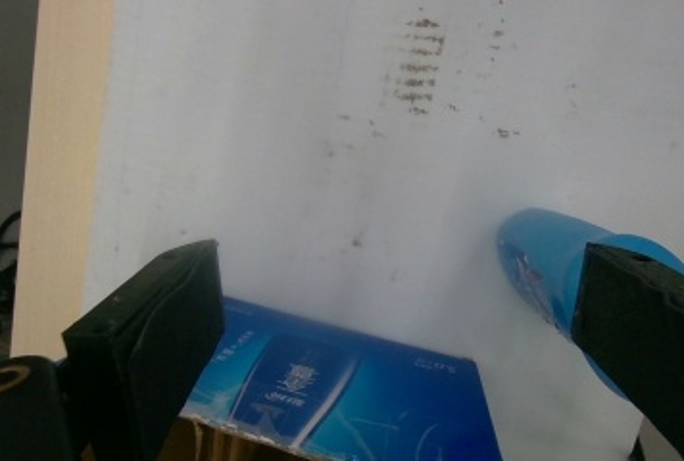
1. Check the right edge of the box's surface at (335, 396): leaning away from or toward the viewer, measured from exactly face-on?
Away.
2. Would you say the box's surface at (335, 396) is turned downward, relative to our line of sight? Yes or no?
No.
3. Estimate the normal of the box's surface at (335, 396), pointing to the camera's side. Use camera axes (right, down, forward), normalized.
[0.22, -0.96, -0.16]
